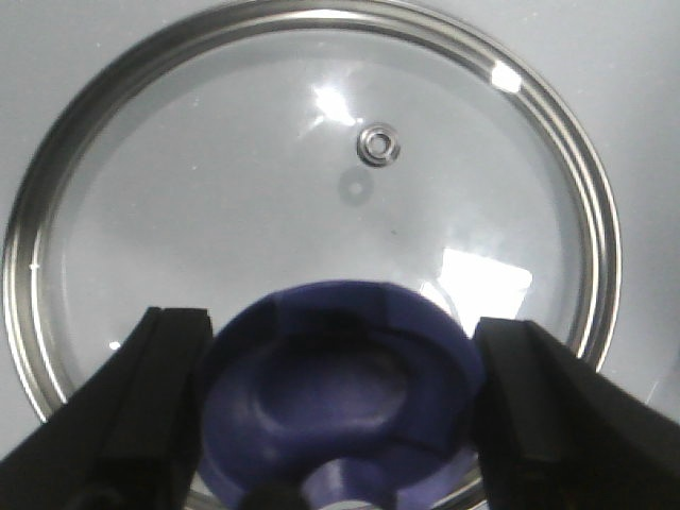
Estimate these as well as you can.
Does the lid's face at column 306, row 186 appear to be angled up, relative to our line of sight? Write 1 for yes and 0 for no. 0
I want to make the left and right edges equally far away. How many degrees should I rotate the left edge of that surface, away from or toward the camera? 0 degrees
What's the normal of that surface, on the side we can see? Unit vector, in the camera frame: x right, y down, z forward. (0.06, 0.33, -0.94)
